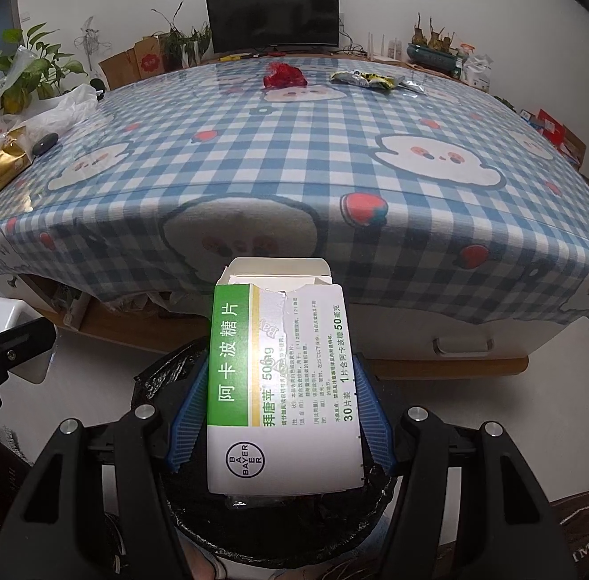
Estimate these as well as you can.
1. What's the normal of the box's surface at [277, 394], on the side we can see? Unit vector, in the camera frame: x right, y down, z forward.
(0.07, -0.50, -0.86)
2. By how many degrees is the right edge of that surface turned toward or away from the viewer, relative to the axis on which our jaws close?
2° away
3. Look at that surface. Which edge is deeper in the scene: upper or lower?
upper
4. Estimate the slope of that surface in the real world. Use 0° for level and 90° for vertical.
6°
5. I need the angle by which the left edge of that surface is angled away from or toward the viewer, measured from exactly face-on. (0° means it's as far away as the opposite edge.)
1° toward
